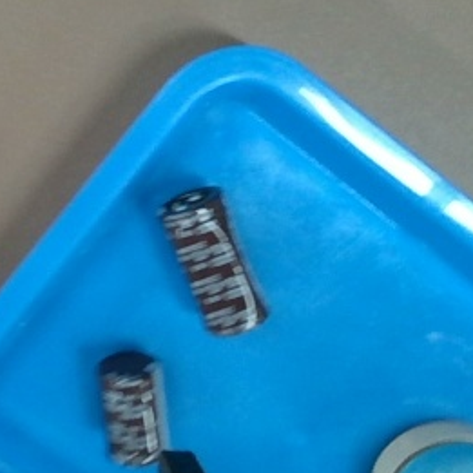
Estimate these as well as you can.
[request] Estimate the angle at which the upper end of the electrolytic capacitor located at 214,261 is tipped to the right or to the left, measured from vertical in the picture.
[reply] To the left by 19 degrees.
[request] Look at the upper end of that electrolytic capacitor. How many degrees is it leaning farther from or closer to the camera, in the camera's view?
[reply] Closer to the camera by 22 degrees.
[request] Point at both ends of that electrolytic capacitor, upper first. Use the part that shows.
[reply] 190,191 and 239,333
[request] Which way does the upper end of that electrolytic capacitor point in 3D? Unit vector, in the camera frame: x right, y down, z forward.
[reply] x=-0.29, y=-0.89, z=-0.35
